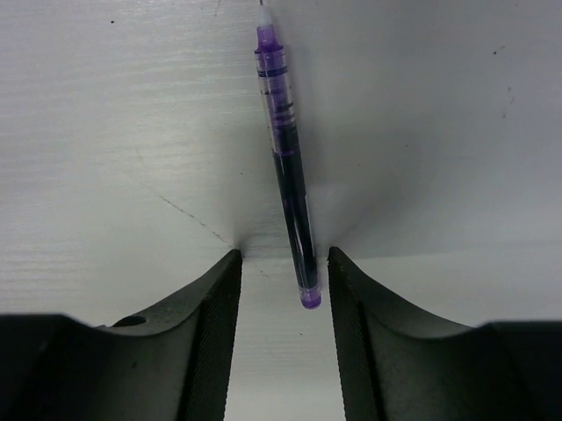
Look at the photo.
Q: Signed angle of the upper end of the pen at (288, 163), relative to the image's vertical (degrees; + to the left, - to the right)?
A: 10
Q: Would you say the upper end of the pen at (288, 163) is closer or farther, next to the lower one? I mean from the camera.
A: Closer.
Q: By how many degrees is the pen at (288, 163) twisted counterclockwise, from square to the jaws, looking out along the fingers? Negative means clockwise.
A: 9
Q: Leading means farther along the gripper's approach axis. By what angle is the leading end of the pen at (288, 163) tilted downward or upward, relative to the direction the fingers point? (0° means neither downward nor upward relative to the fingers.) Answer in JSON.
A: {"direction": "up", "degrees": 73}
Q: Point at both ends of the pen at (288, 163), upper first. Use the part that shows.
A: (259, 0) and (313, 308)
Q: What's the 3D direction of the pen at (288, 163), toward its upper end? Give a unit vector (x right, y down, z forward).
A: (-0.17, -0.83, -0.53)
